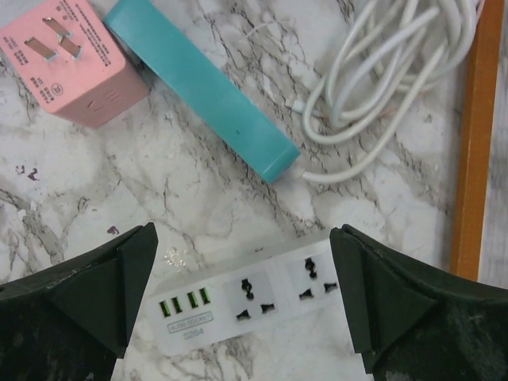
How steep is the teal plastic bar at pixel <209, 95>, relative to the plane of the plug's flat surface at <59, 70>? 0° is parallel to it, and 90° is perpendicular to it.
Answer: 1 degree.
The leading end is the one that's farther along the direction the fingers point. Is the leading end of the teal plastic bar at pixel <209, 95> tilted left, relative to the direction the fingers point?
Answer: Yes.
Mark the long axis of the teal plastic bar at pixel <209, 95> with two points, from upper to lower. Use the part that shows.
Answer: <118, 2> and <284, 171>
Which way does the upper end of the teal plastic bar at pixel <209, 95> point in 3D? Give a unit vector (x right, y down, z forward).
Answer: (-0.70, -0.71, -0.04)
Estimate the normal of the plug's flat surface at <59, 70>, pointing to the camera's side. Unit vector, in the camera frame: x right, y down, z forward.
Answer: (0.06, 0.03, -1.00)
